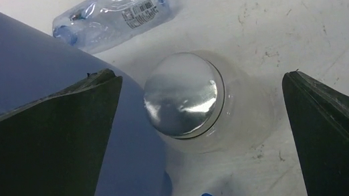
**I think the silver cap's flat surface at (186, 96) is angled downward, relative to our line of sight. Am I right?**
No

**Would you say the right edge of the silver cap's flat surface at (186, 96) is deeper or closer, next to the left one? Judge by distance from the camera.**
Closer

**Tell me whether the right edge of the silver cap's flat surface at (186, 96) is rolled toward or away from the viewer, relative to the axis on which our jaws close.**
Toward

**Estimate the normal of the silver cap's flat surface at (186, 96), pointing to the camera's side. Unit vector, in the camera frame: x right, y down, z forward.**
x=-0.48, y=-0.14, z=-0.87

